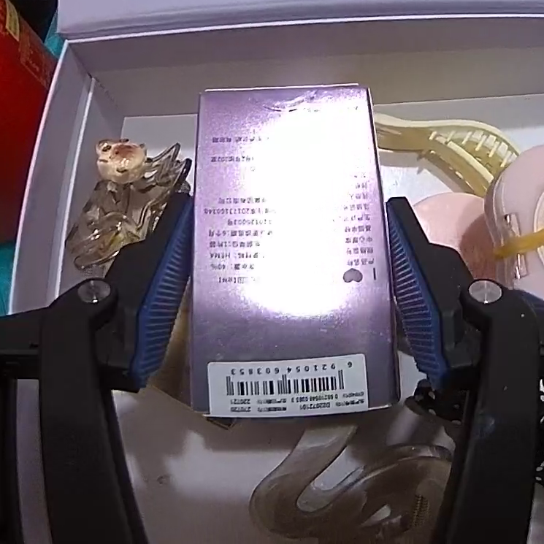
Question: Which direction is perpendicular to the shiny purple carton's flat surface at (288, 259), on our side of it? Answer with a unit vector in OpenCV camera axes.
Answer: (-0.01, -0.18, -0.98)

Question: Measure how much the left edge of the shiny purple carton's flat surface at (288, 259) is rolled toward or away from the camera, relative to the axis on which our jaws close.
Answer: 0 deg

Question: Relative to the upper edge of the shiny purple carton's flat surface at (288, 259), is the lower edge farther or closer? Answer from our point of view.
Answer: Closer

